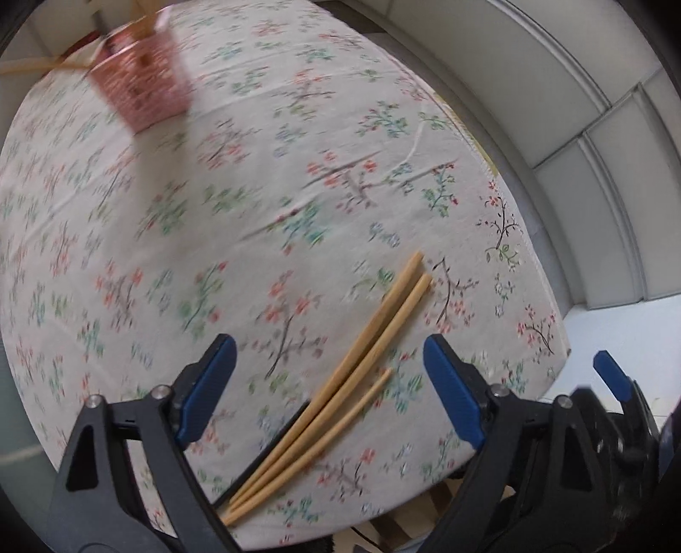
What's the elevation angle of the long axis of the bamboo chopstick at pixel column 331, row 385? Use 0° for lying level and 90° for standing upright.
0 degrees.
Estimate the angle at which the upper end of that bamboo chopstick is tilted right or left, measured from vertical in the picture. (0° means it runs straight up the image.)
Right by 38 degrees.
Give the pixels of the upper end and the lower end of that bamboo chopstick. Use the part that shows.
column 421, row 253 and column 228, row 503
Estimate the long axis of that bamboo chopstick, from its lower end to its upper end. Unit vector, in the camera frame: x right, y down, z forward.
[0.58, -0.79, 0.20]
